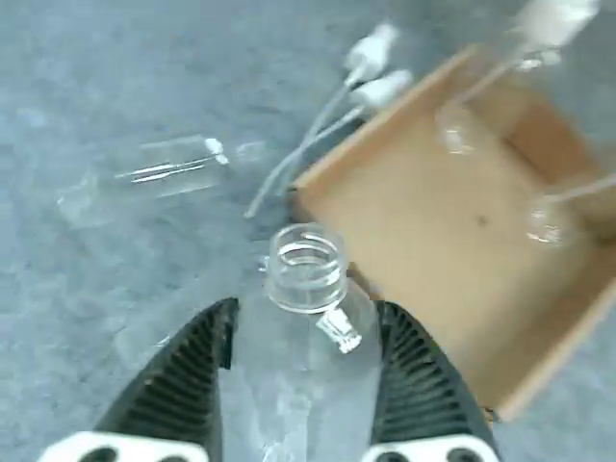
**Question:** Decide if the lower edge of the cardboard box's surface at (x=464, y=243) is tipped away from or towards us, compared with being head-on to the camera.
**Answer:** Towards.

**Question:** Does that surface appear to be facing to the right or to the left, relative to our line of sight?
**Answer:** Right.

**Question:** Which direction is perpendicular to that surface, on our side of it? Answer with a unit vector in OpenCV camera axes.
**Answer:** [0.08, -0.28, -0.96]

